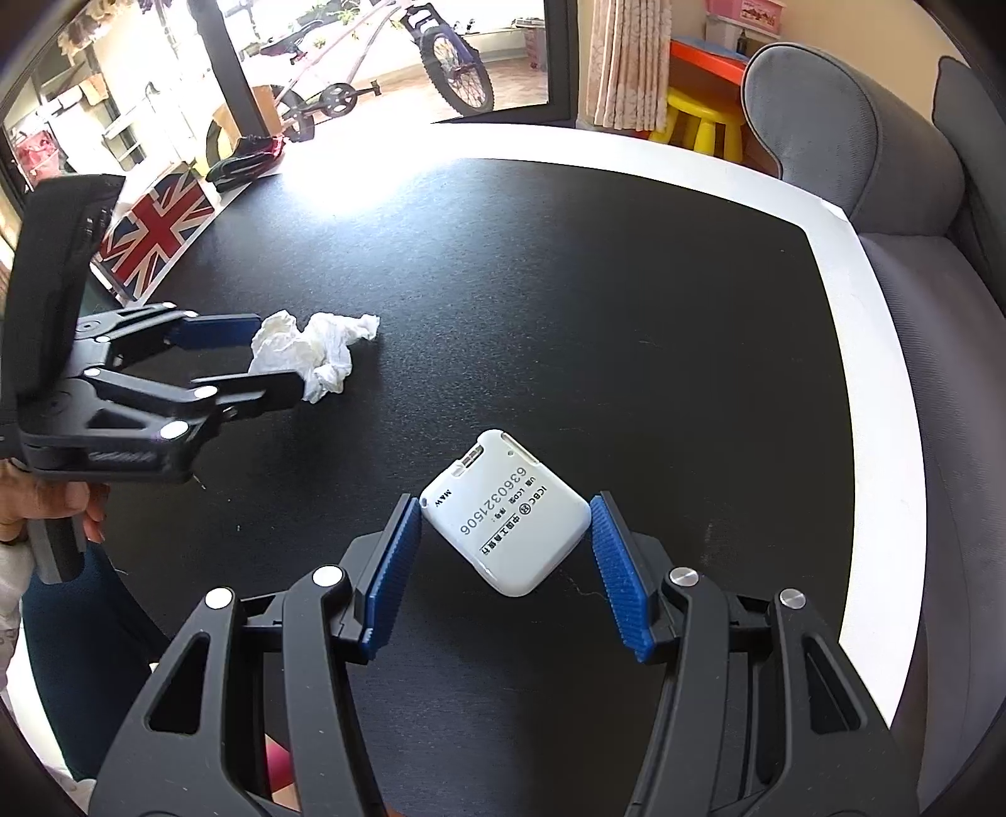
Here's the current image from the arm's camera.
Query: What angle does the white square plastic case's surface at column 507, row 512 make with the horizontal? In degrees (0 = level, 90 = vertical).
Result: 4°
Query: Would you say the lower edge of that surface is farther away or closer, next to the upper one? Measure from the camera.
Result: Closer
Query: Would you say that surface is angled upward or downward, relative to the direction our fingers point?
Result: Up
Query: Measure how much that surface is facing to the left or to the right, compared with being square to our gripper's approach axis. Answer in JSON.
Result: {"direction": "left", "degrees": 4}
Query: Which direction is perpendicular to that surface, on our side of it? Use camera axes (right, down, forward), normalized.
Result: [-0.05, -0.41, -0.91]
